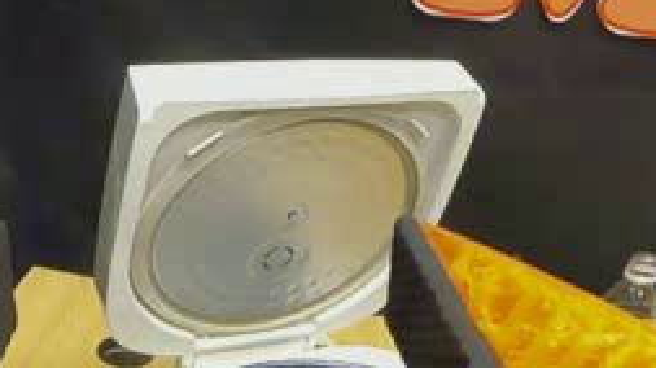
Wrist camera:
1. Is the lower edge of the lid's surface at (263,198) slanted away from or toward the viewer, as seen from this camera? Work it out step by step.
Normal (right, down, forward): [0.47, 0.57, -0.68]
Result: away
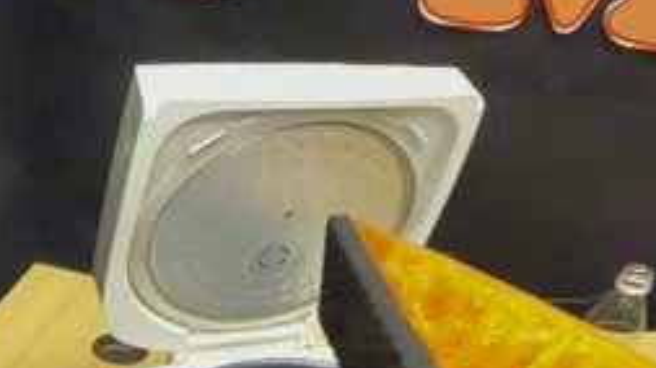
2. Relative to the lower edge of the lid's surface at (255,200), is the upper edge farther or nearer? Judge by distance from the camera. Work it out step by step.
Normal (right, down, forward): [0.44, 0.57, -0.69]
Result: nearer
